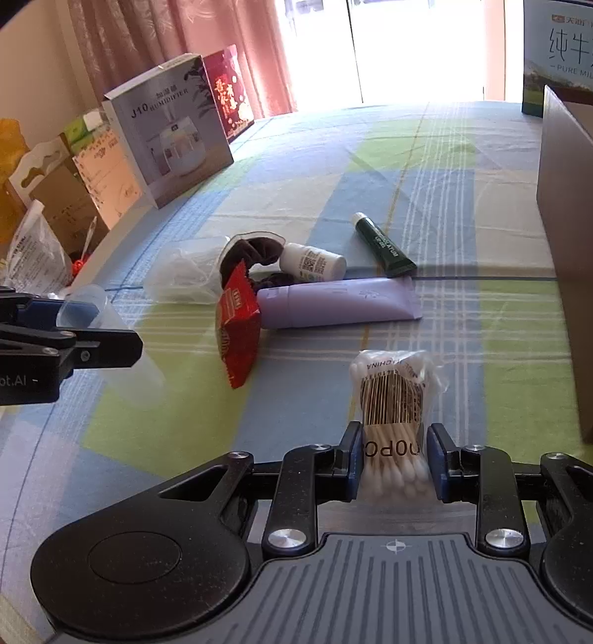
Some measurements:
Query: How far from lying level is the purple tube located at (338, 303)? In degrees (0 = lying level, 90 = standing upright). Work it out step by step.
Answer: Ends: left (257, 310); right (420, 297)
Axis, right to left (right, down, forward): (-0.99, 0.08, 0.08)
Up: (-0.30, -0.64, -0.71)
Result: 11 degrees.
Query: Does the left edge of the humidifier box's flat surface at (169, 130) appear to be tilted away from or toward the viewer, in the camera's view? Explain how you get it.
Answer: Normal (right, down, forward): (0.58, 0.48, -0.65)
Result: Toward.
